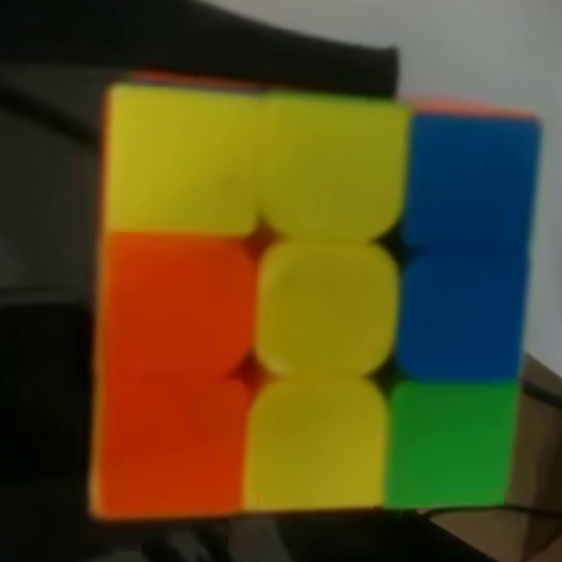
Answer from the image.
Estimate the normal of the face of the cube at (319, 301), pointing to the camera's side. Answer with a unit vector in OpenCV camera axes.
x=0.06, y=0.23, z=-0.97
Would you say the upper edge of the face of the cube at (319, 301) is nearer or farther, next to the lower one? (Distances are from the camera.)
nearer
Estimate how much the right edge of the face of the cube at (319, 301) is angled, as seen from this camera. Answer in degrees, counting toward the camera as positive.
-6
